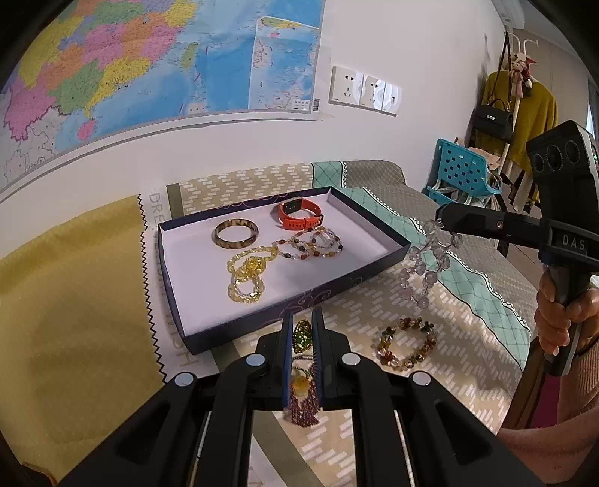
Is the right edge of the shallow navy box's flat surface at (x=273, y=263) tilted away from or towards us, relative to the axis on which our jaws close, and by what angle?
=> 6 deg away
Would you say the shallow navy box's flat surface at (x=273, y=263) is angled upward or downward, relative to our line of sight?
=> Up
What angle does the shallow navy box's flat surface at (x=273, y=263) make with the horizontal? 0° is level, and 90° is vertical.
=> 1 deg
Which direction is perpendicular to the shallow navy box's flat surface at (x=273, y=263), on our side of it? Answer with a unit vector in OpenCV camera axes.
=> x=0.12, y=-0.78, z=-0.61
